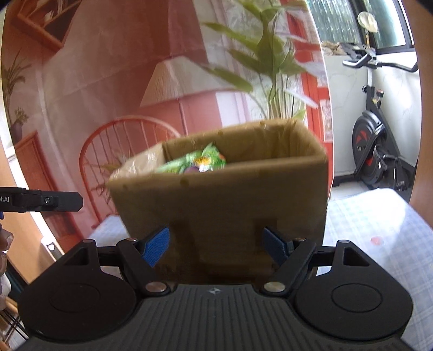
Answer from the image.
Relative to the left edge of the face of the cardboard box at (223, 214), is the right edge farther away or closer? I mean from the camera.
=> Closer.
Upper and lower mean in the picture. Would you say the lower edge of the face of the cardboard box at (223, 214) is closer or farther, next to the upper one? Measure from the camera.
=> Farther.
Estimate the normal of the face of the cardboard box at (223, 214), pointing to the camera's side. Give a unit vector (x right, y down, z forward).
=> x=-0.22, y=0.43, z=-0.88
